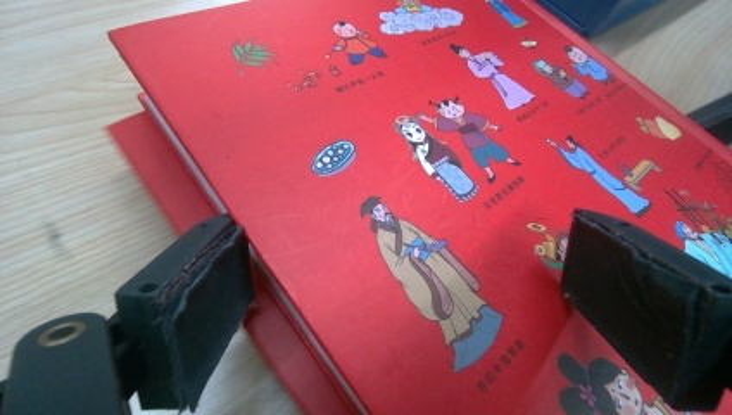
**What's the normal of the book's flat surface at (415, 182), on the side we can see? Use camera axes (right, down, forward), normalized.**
[0.21, -0.51, -0.83]

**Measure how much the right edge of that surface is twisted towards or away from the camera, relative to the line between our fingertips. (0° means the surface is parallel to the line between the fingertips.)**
Away by 12°.

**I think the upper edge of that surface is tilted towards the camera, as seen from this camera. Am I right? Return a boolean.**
False

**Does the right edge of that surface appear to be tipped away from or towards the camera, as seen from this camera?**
Away.

